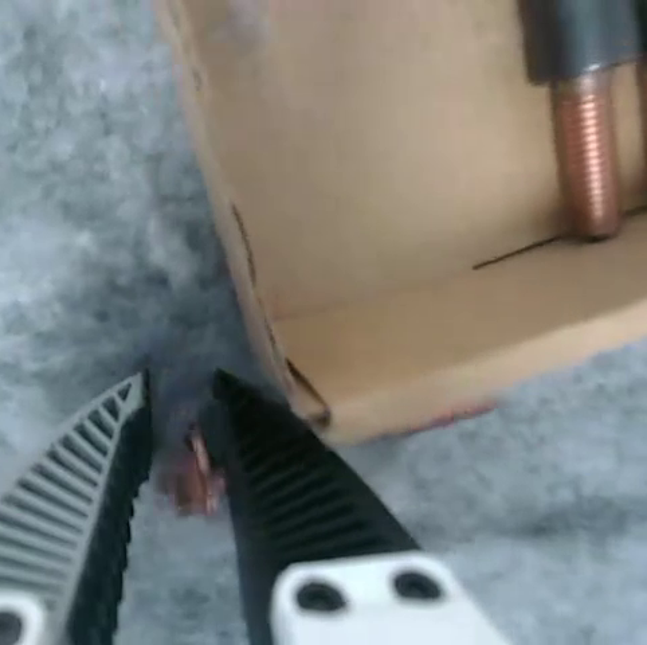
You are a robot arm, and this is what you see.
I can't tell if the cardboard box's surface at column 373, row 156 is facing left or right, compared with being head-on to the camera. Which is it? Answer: Right.
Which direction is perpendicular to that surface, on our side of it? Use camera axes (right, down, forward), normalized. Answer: [0.27, 0.12, -0.96]
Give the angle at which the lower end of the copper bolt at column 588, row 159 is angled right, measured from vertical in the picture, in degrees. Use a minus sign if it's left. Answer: 7
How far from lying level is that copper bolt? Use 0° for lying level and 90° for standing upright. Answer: 1°.
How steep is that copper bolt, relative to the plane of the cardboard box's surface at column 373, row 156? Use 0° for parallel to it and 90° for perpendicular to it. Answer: 1°.
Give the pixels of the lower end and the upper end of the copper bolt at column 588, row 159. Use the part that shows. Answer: column 598, row 240 and column 578, row 76
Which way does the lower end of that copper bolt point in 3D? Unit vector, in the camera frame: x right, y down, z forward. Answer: [0.17, 0.97, 0.15]
